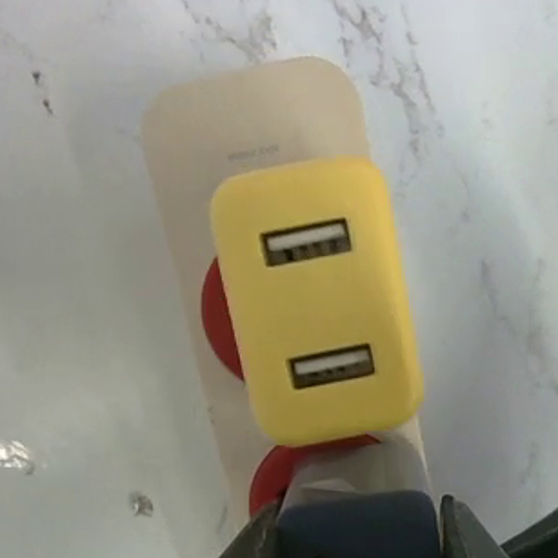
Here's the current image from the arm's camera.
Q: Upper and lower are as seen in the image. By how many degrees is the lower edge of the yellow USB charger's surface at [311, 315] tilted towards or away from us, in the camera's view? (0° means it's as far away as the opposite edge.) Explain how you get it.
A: Normal (right, down, forward): (-0.06, 0.09, -0.99)
Result: 8 deg away
